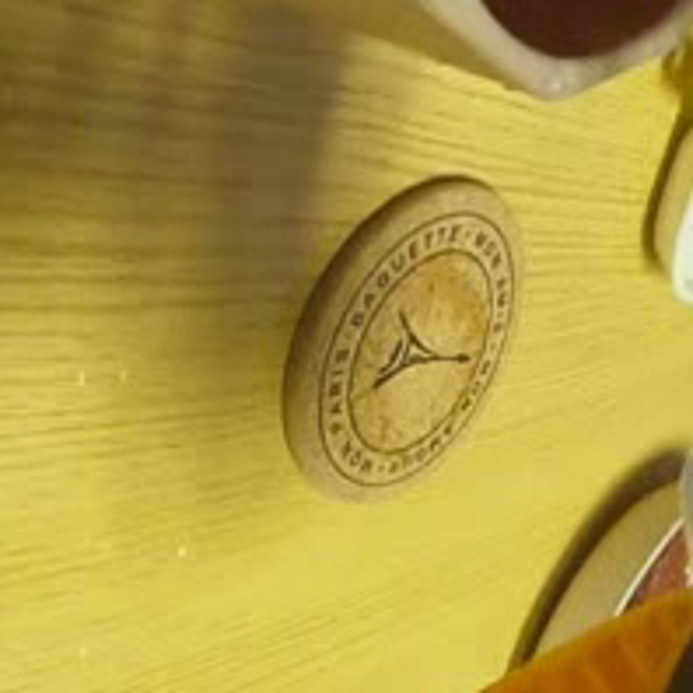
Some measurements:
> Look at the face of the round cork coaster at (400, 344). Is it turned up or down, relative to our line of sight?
down
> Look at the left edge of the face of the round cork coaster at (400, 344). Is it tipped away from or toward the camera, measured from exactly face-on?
toward
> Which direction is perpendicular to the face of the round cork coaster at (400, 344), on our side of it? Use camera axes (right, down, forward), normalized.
(0.69, 0.26, -0.67)
